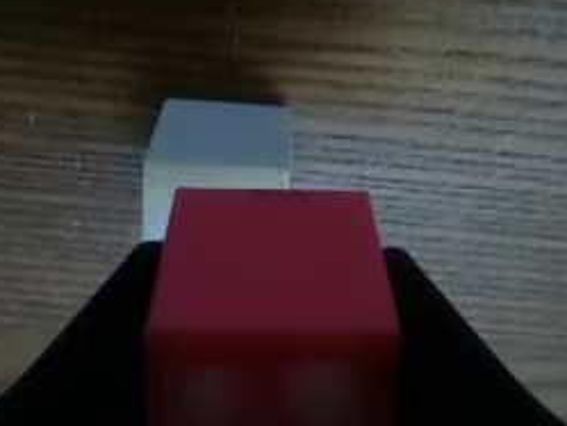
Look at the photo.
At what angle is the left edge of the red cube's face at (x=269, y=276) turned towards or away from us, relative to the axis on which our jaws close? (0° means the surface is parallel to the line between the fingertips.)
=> 3° towards
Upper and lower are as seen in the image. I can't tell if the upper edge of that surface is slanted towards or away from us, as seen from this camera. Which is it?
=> Away
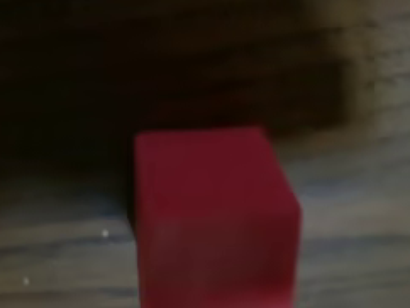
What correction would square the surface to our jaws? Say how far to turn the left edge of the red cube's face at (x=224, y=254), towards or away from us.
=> Turn it 11° away from us
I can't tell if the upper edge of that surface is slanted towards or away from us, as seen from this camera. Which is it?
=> Towards
